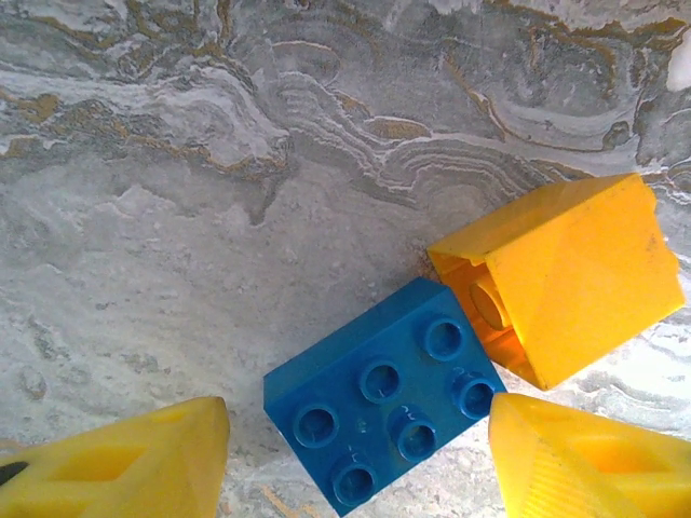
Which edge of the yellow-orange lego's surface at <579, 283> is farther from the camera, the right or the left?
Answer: right
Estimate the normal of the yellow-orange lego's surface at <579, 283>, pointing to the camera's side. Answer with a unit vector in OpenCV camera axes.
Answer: [0.17, 0.07, -0.98]
